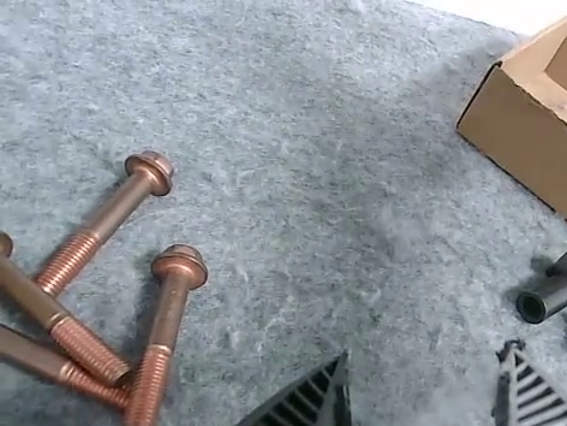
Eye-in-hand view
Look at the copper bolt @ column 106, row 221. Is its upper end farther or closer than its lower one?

Farther.

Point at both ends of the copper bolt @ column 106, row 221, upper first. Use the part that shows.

column 165, row 157 and column 42, row 289

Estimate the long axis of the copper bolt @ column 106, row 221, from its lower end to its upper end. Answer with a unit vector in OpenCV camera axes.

(0.44, -0.66, 0.61)

